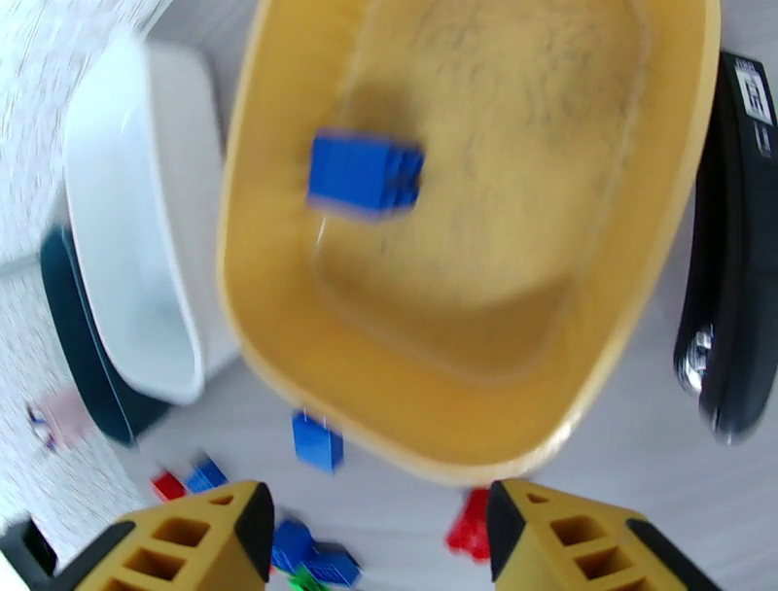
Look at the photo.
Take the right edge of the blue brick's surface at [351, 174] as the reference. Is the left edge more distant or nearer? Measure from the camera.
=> More distant
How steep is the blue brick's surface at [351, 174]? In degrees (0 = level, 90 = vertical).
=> 2°
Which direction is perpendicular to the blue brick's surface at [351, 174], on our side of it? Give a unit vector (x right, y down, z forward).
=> (-0.46, 0.31, -0.83)
